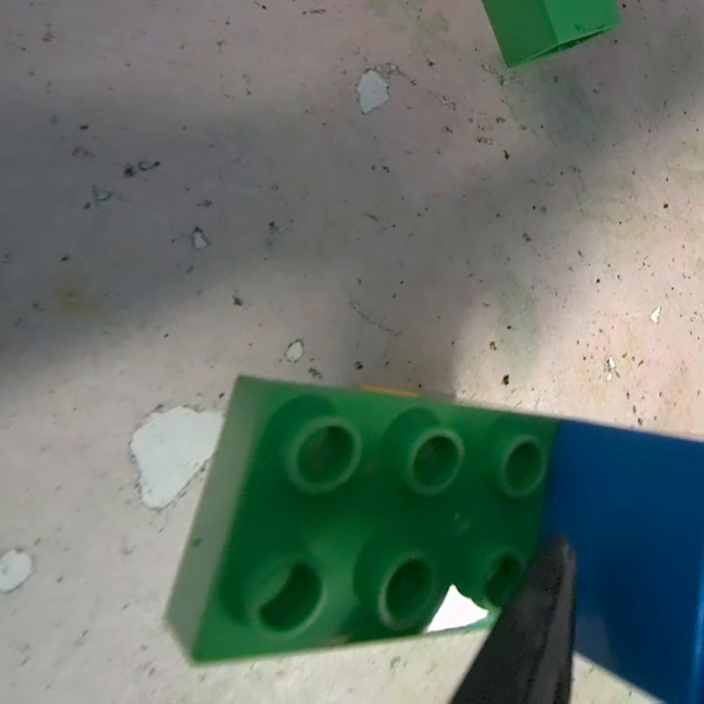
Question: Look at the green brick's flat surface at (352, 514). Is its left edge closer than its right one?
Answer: Yes.

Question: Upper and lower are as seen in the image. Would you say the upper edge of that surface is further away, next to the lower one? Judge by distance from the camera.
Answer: No.

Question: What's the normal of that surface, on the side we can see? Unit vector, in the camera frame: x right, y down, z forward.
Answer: x=0.27, y=0.07, z=-0.96

